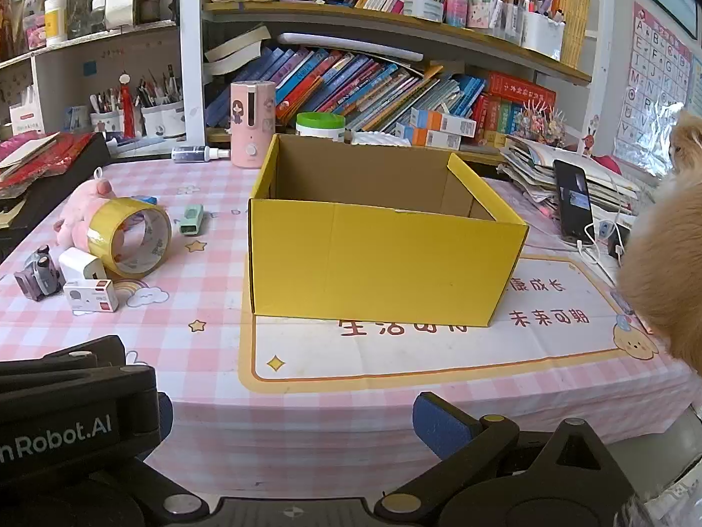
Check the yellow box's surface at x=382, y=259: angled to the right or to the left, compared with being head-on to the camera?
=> right
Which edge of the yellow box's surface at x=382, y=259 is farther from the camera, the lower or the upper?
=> lower
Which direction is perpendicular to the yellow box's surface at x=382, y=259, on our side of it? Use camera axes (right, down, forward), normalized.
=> (0.08, 0.57, -0.82)
